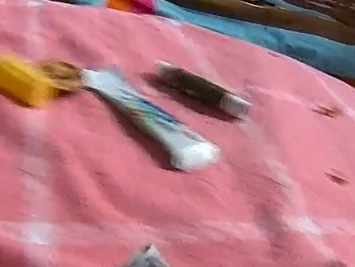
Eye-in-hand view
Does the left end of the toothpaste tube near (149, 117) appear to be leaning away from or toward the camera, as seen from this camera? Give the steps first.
Ends: left (88, 66); right (210, 168)
Axis, right to left (right, down, forward): (-0.64, -0.54, 0.55)
Result: Away
